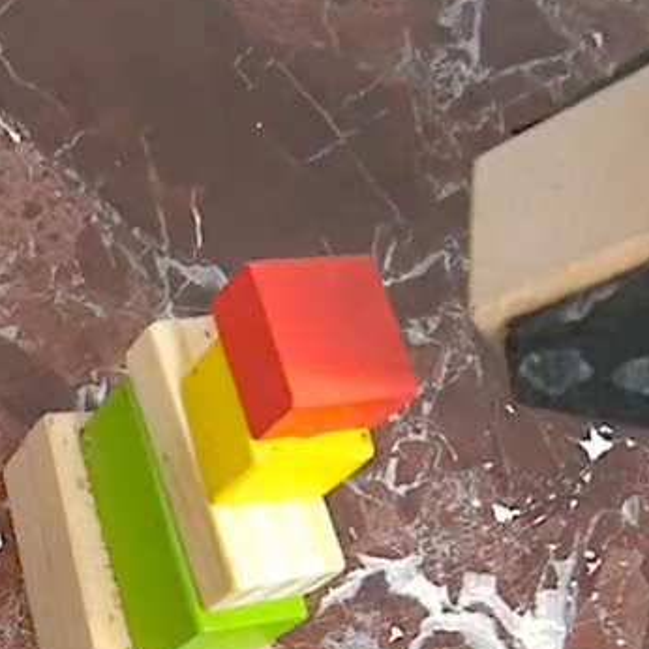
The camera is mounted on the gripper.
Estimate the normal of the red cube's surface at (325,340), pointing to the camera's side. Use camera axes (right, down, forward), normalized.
(0.54, -0.49, -0.68)
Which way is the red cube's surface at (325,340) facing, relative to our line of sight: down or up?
up
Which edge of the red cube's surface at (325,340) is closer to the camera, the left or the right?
left
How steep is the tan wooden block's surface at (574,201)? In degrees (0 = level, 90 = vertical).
64 deg
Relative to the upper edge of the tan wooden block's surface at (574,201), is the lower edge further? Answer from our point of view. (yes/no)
no
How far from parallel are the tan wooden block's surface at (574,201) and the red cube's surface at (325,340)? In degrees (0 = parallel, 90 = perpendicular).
64 deg
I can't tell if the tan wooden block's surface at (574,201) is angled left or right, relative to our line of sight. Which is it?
left
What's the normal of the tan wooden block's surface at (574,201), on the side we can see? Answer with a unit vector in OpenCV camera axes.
(-0.51, -0.55, -0.66)
